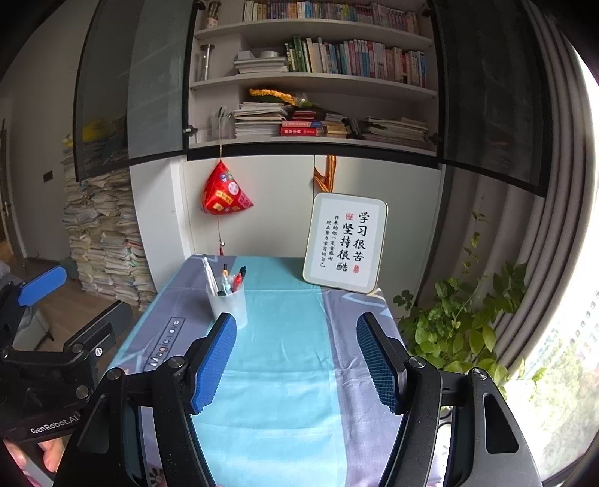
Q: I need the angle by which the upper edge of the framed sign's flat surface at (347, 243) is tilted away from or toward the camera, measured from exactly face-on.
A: Away by 2°.
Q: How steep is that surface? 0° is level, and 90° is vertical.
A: 65°.
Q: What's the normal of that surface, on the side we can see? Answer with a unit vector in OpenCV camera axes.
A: [-0.29, -0.04, -0.96]
